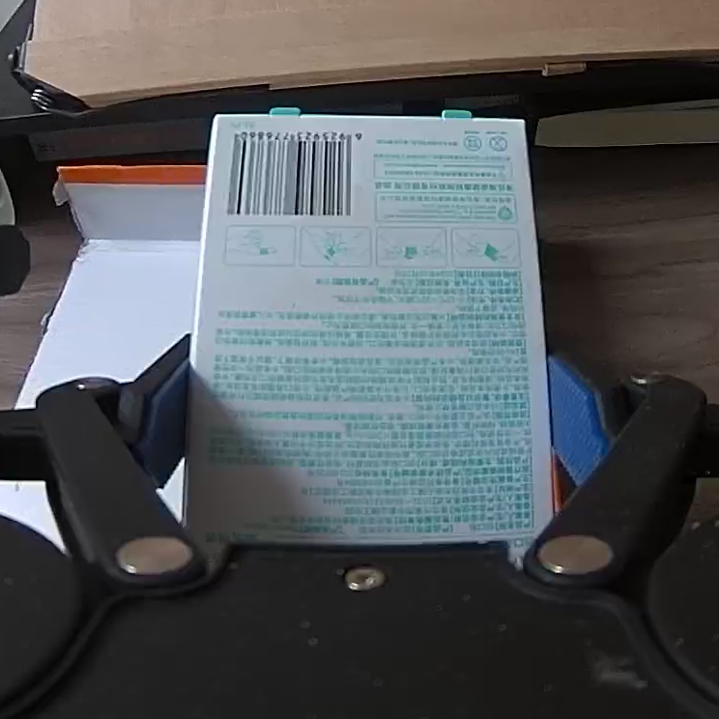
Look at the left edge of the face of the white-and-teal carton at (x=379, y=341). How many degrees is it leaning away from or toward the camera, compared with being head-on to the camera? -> toward by 3 deg
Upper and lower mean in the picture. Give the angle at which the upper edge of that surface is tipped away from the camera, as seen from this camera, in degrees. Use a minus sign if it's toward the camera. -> 14
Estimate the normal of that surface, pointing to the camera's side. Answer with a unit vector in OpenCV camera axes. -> (0.02, -0.22, -0.97)
